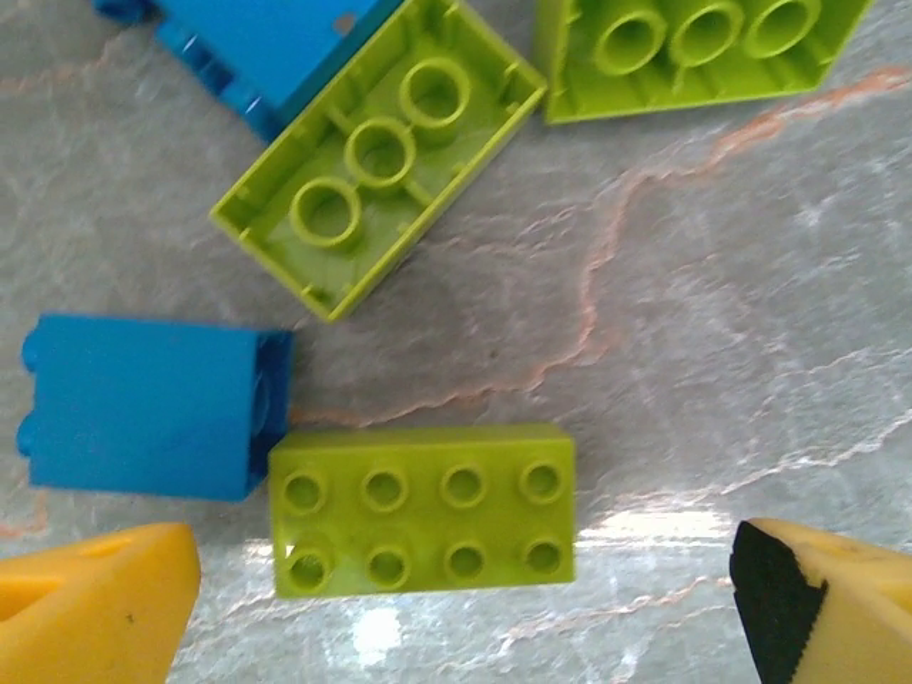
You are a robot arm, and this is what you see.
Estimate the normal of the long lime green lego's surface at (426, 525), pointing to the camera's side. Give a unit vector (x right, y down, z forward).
(0.08, 0.02, -1.00)

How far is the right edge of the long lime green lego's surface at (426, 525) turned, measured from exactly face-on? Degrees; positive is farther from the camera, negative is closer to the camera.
2

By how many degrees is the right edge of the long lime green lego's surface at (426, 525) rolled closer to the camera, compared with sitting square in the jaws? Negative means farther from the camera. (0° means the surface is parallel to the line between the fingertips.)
-5

